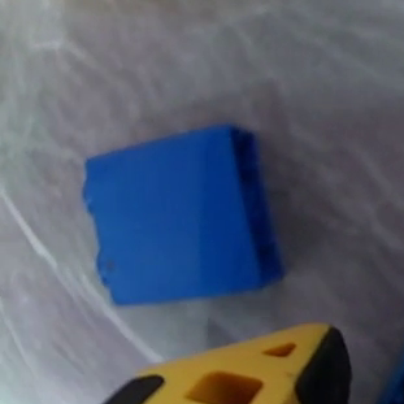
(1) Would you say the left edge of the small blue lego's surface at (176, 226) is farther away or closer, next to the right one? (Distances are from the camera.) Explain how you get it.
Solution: Normal (right, down, forward): (-0.45, 0.03, -0.89)
Result: Farther away
